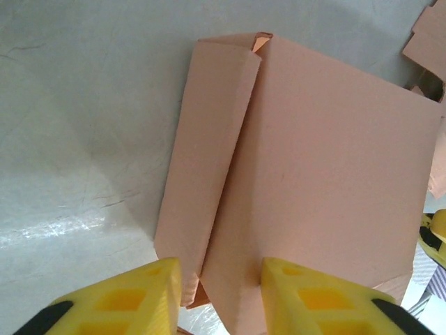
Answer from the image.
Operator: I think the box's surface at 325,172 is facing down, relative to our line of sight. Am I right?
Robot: Yes
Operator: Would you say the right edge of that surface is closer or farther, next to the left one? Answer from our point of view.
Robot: Farther
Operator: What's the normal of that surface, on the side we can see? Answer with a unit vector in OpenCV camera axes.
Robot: (0.56, 0.19, -0.81)
